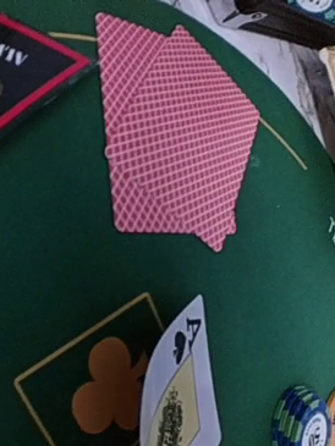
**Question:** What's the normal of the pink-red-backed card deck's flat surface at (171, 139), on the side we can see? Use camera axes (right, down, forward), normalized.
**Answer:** [0.67, -0.19, -0.72]

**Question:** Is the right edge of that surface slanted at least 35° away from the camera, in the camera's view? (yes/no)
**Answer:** yes

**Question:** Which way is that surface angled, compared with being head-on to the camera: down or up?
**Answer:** up

